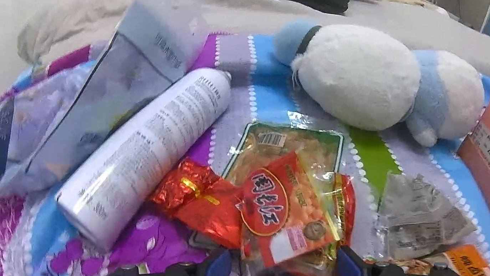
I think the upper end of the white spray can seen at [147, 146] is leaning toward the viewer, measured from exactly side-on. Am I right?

no

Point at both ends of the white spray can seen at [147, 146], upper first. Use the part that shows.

[227, 72] and [78, 230]

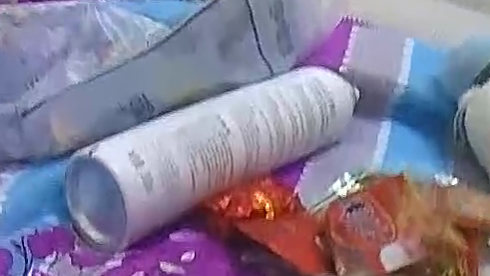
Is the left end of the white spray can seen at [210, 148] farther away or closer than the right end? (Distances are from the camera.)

closer

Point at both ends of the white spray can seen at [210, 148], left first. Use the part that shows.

[69, 218] and [356, 89]

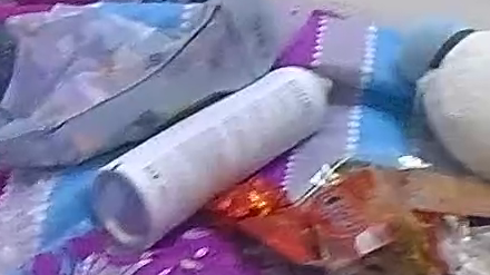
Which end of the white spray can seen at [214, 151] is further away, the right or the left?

right

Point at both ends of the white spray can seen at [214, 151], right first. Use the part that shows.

[331, 80] and [102, 228]

